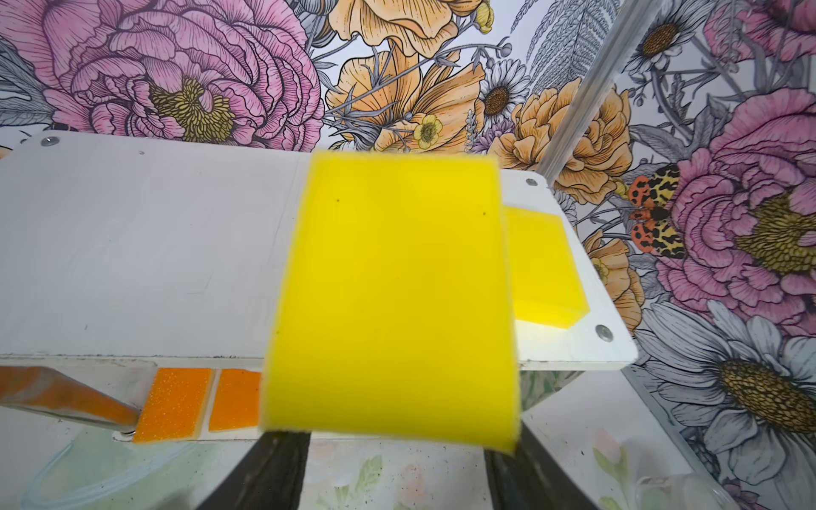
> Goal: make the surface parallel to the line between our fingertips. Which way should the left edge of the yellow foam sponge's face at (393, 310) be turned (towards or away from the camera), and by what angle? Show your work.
Normal (right, down, forward): x=0.02, y=-0.35, z=-0.94
Line between the fingertips: x=1.00, y=0.00, z=0.05
Result: Turn it towards the camera by 1°
